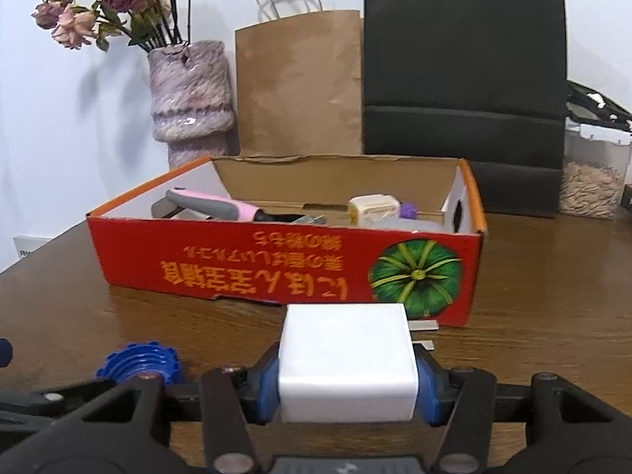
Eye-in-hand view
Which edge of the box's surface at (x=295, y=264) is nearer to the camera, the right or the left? The right edge
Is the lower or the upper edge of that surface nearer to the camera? The upper edge
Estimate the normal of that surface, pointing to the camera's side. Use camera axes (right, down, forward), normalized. x=-0.29, y=0.44, z=-0.85
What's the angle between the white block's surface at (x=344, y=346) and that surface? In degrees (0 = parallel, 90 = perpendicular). 87 degrees
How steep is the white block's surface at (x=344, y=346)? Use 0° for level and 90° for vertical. 8 degrees
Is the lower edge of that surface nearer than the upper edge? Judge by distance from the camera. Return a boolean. True
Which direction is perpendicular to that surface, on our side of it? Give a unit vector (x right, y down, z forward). x=-0.02, y=-0.86, z=-0.50
